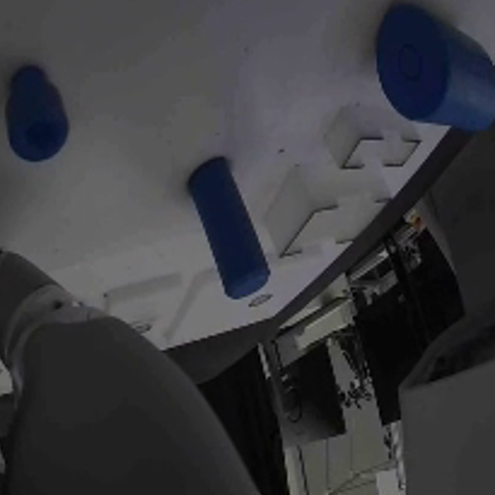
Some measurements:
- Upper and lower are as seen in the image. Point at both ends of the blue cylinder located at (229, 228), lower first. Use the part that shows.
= (253, 292) and (201, 165)
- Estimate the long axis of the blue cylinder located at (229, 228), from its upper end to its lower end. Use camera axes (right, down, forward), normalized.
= (0.42, 0.85, -0.32)
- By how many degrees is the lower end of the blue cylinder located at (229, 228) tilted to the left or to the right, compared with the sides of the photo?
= 22° right
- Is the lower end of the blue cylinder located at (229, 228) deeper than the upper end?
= no
